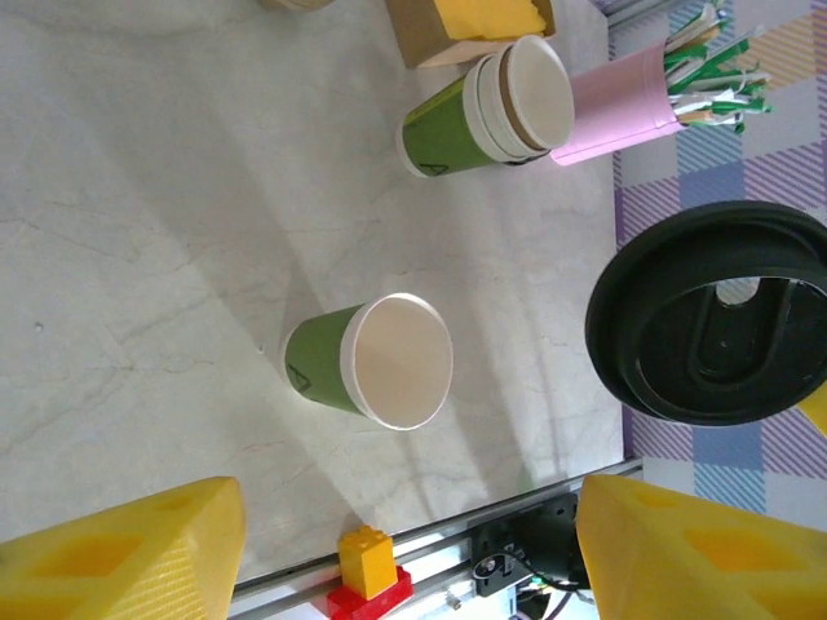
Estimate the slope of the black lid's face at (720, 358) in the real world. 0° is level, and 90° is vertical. 59°.
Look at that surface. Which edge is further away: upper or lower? The lower edge.
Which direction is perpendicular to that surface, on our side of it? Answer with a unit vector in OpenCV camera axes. x=-0.13, y=0.46, z=-0.88
